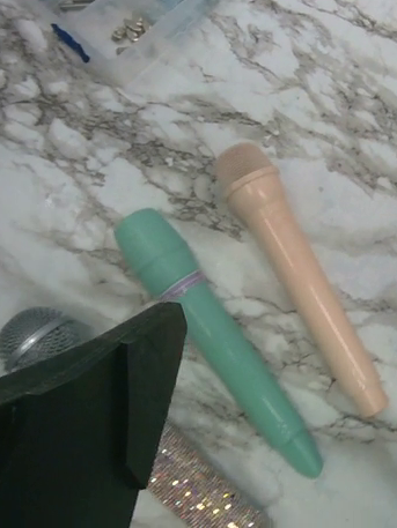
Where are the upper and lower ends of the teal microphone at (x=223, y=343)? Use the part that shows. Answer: (x=133, y=213) and (x=315, y=477)
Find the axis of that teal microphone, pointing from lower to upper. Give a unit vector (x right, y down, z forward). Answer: x=-0.55, y=-0.83, z=0.11
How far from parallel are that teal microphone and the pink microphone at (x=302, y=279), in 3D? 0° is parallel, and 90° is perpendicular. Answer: 5°
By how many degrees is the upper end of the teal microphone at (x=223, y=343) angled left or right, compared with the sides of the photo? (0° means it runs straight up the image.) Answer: 35° left
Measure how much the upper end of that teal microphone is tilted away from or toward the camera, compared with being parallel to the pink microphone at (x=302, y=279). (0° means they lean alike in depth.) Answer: 3° away from the camera
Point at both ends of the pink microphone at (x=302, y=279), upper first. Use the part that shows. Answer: (x=228, y=148) and (x=377, y=413)
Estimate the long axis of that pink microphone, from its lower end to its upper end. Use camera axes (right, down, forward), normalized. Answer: x=-0.49, y=-0.87, z=0.06
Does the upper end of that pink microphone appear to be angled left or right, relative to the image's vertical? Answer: Left
